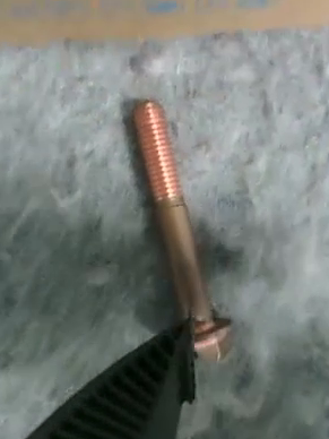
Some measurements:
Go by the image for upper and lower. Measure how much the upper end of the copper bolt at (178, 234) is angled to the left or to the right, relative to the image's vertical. Left by 15 deg
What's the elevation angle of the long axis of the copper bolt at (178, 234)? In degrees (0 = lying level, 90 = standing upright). 2 deg
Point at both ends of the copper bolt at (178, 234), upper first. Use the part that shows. (142, 102) and (212, 362)
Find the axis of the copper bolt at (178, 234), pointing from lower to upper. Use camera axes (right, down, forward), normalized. x=-0.26, y=-0.97, z=0.03
